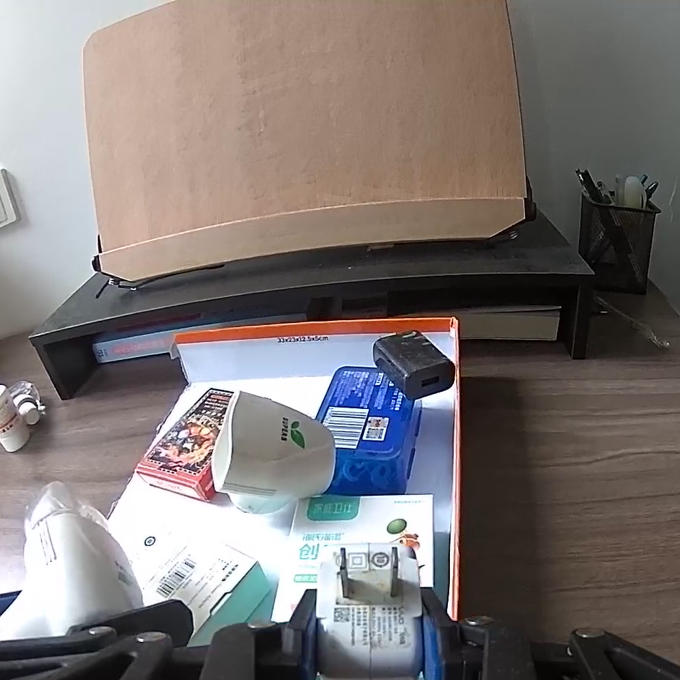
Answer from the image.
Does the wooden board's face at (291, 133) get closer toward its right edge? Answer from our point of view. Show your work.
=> Normal (right, down, forward): [-0.13, 0.25, -0.96]
Result: yep
